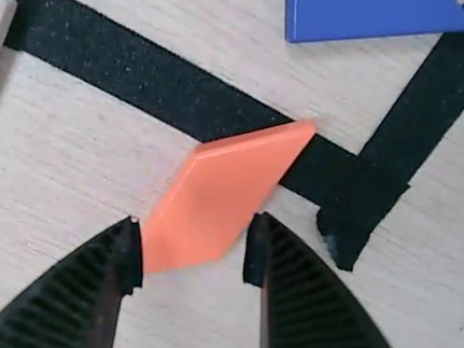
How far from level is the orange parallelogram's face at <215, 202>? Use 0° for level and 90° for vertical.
5 deg

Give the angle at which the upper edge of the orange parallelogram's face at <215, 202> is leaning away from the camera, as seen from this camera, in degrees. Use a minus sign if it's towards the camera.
-30

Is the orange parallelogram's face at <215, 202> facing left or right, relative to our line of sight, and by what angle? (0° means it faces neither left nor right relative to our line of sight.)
Right by 4 deg

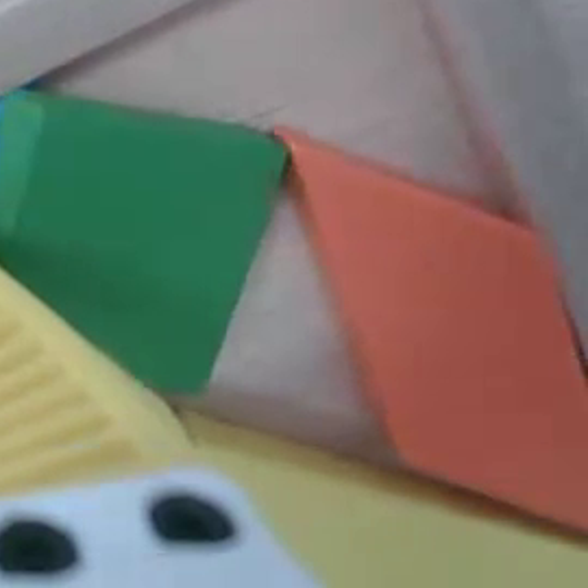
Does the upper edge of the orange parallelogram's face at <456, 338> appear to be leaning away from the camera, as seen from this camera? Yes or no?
No

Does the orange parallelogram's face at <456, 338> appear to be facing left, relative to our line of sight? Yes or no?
No

